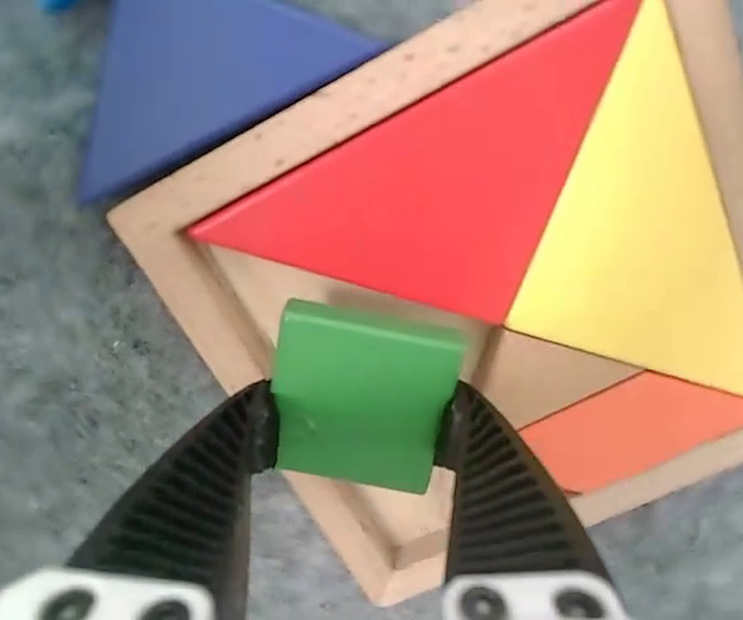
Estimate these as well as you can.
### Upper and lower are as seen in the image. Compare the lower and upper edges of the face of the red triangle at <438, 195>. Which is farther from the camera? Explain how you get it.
Normal (right, down, forward): [0.07, 0.37, -0.93]
Result: lower

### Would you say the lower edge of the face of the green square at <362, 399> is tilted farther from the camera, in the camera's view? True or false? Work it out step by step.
Normal (right, down, forward): [-0.04, 0.37, -0.93]
Result: true

